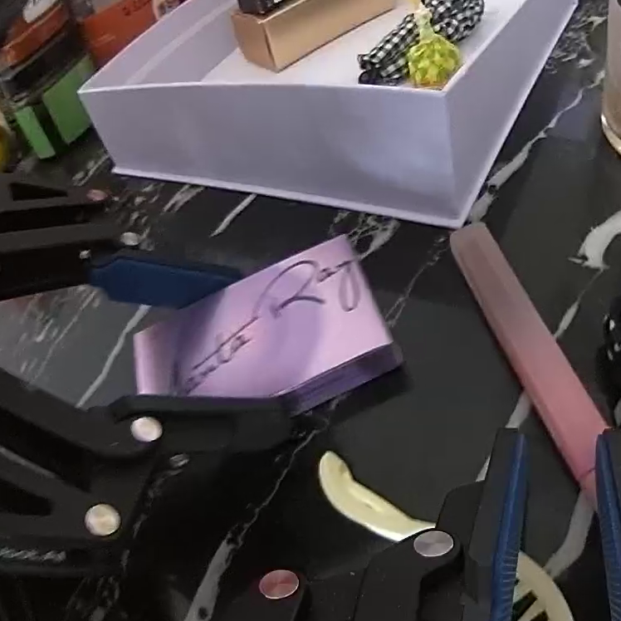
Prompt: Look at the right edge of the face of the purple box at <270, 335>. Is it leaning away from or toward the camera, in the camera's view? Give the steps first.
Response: Normal (right, down, forward): (-0.33, -0.55, -0.77)
Result: toward the camera

